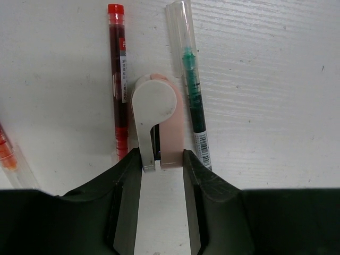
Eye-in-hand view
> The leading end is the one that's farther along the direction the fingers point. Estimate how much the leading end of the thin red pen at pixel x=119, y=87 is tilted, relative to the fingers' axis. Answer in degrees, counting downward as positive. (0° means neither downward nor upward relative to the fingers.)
-59
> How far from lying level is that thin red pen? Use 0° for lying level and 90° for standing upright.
1 degree
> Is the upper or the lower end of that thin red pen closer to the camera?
upper
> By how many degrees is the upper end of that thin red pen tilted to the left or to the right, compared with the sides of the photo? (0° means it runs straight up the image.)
3 degrees left
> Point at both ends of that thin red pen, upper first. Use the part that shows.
x=116, y=4 and x=123, y=159
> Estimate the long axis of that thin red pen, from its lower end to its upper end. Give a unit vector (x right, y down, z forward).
(0.03, -0.94, -0.33)
